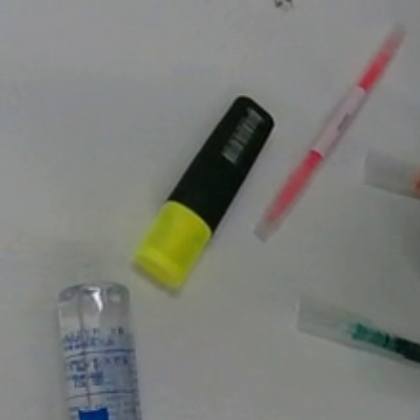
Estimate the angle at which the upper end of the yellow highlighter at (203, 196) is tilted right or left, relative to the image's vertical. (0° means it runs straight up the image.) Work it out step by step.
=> Ends: upper (261, 106); lower (150, 278)
Result: right by 33°
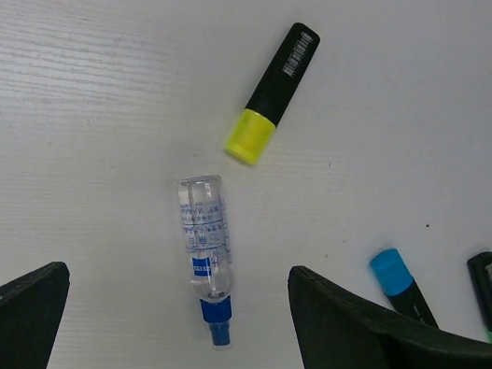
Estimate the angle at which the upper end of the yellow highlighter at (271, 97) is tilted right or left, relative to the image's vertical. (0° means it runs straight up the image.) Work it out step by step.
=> Ends: upper (309, 27); lower (238, 159)
Result: right by 28°
